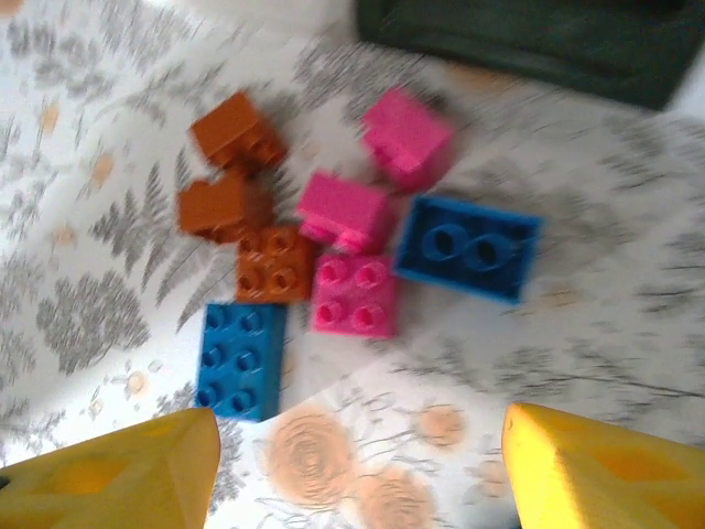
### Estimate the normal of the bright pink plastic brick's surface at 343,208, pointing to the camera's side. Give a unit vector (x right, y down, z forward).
x=-0.28, y=-0.16, z=-0.95

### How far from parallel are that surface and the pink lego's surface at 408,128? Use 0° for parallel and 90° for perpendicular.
1°

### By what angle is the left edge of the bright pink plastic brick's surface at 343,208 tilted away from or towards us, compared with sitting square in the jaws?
16° away

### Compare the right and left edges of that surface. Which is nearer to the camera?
right

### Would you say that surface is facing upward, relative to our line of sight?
yes

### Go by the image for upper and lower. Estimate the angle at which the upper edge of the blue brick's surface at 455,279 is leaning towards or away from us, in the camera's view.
6° away

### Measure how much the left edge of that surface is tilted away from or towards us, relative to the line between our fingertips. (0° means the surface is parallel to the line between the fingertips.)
18° away

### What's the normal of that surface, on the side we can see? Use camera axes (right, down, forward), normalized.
x=-0.32, y=-0.14, z=-0.94

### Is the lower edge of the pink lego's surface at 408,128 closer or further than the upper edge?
closer

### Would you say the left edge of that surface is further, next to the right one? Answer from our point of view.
yes

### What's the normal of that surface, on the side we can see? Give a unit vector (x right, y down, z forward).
x=-0.28, y=-0.15, z=-0.95

